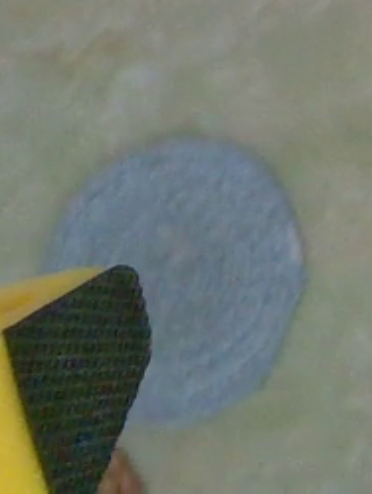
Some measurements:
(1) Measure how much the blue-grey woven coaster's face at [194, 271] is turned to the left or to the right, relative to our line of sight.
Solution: 23° to the left
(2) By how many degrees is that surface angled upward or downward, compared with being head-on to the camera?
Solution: 1° upward
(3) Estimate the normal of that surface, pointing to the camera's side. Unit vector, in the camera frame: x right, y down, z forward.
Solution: (-0.40, -0.04, -0.92)
